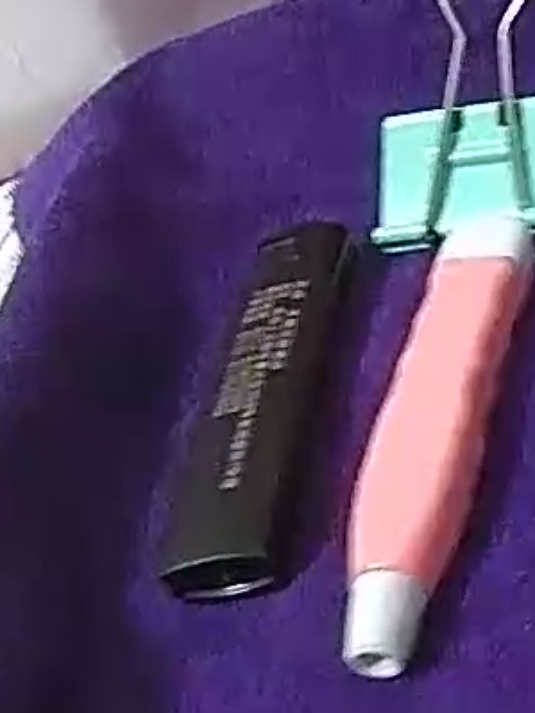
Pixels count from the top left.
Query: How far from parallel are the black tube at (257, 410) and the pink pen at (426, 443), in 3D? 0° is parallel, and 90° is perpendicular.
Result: 6°
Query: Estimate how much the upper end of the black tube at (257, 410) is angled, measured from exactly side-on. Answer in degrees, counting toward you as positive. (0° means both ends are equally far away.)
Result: -43
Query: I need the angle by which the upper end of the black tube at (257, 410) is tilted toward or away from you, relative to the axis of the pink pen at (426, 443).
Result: 5° away
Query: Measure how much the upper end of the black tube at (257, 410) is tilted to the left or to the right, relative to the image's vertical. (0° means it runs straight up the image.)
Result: 17° right
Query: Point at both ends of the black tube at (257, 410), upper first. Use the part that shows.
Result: (324, 220) and (207, 606)
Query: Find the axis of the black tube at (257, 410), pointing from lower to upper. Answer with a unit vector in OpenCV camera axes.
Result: (0.22, -0.69, 0.69)
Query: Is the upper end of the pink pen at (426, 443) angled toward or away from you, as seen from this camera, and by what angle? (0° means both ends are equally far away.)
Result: 39° away
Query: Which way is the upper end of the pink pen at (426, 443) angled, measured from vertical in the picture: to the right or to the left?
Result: right
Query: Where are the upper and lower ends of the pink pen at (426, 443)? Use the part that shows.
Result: (502, 214) and (370, 678)
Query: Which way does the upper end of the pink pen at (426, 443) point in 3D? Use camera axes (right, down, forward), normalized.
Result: (0.30, -0.72, 0.63)
